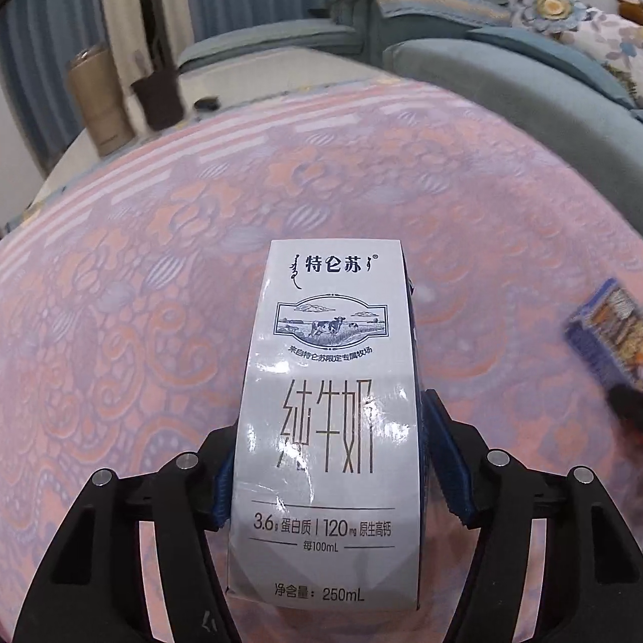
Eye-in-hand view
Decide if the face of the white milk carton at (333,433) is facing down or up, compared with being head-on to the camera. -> Up
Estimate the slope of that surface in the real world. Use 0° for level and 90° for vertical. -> 1°
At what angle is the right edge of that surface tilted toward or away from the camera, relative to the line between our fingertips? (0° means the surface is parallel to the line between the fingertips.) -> 2° toward
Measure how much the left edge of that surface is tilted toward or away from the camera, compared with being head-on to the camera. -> 4° away
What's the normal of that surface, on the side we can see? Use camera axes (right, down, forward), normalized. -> [-0.09, -0.50, -0.86]
